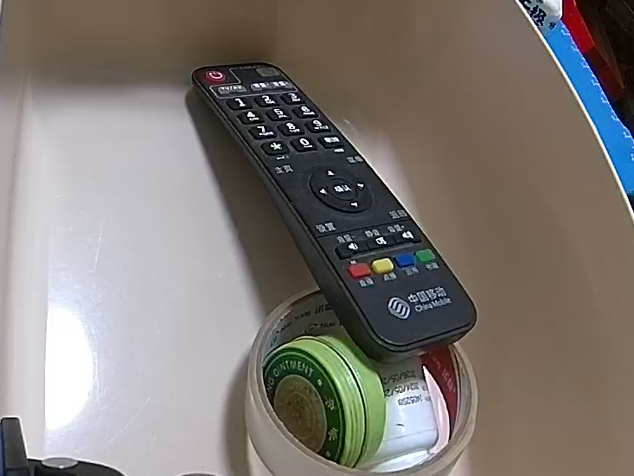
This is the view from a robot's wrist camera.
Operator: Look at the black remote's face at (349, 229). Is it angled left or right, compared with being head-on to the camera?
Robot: right
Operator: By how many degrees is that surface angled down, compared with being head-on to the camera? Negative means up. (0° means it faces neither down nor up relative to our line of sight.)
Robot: -44
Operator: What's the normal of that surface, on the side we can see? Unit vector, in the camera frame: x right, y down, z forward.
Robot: (0.27, -0.65, -0.71)
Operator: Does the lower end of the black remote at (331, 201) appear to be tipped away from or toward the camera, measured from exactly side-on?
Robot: toward
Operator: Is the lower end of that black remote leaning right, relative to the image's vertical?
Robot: yes
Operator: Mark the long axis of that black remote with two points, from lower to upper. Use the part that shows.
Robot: (435, 357) and (212, 54)
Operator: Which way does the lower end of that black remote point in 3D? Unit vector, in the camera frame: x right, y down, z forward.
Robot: (0.51, 0.72, -0.47)
